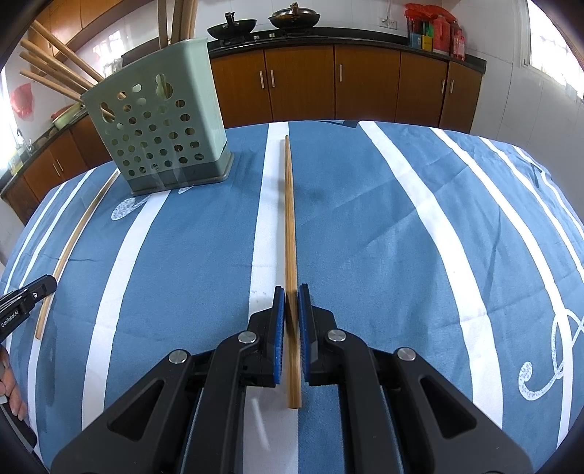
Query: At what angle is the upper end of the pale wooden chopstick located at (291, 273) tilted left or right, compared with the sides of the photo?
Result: 2 degrees left
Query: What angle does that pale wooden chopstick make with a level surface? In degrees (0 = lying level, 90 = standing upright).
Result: 2 degrees
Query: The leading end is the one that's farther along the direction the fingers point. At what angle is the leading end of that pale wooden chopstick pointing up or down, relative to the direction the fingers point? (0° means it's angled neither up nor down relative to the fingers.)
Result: 33 degrees up
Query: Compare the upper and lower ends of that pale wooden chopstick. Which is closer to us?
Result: lower
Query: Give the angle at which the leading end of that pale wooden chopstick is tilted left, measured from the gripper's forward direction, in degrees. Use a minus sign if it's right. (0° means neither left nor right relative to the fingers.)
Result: 2
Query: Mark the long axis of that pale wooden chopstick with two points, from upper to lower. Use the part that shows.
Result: (287, 135) and (295, 408)
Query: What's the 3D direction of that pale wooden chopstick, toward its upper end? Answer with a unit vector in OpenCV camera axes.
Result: [-0.02, -0.74, 0.67]
